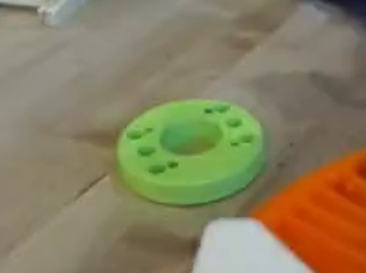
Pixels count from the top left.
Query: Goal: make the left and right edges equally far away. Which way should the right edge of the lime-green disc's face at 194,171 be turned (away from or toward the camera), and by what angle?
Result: turn it away from the camera by 10 deg
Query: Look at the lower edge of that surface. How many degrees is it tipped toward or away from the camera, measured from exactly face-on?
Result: toward by 50 deg
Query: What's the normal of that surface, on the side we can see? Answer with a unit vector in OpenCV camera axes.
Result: [-0.12, -0.79, -0.60]
